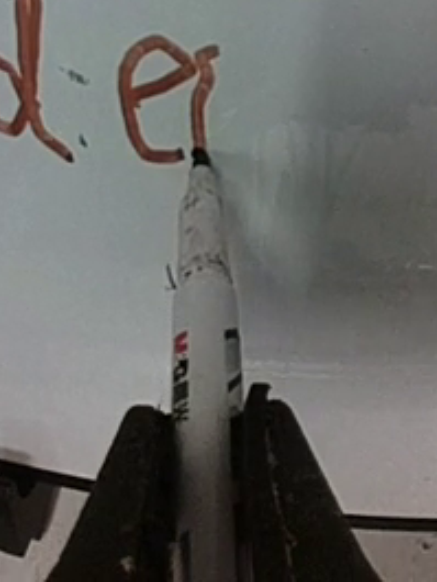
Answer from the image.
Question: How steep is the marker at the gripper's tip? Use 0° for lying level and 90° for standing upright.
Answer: 29 deg.

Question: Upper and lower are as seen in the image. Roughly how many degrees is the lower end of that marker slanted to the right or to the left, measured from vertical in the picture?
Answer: 1 deg right.

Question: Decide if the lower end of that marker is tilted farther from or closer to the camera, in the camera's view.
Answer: Closer.

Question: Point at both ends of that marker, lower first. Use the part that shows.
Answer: (x=208, y=581) and (x=200, y=150)

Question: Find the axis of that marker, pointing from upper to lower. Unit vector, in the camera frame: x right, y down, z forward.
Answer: [0.03, 0.65, -0.76]

